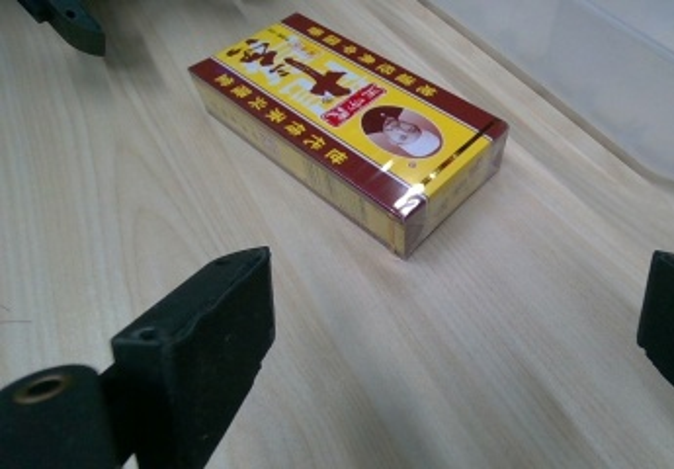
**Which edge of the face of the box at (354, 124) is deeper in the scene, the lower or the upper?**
upper

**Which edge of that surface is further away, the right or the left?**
left

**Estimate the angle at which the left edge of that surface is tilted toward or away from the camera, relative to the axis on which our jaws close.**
away by 2 deg

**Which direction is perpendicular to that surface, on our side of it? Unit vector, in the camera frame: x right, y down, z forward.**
[-0.17, -0.56, -0.81]

